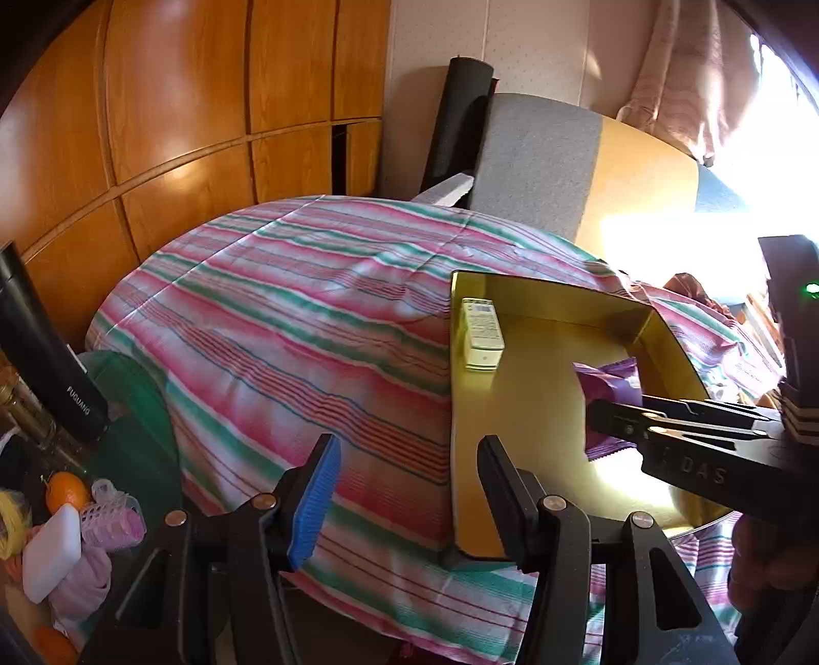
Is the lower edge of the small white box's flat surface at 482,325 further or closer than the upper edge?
Closer
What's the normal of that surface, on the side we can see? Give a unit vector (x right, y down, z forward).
[0.06, -0.74, -0.67]
